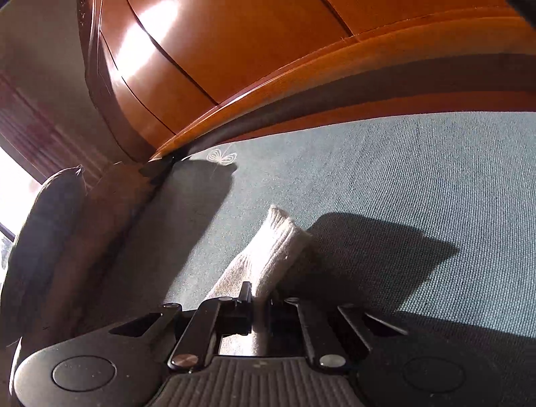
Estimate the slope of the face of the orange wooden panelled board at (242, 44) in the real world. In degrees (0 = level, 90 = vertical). 82°
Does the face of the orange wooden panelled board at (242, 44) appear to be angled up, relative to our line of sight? Nope
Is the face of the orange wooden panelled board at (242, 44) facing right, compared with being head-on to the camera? Nope
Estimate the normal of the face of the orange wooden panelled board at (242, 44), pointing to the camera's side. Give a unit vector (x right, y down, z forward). (-0.58, 0.73, -0.36)
